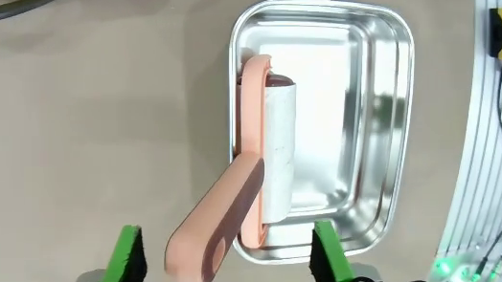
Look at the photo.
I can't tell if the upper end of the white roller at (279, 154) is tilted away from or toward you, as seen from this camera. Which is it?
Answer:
Toward.
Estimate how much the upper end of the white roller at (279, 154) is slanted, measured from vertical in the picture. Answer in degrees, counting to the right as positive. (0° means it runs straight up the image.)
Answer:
1
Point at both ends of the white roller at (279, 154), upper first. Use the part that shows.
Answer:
(280, 84) and (277, 223)
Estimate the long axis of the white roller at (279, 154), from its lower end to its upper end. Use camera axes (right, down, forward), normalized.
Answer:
[-0.01, -0.96, -0.29]
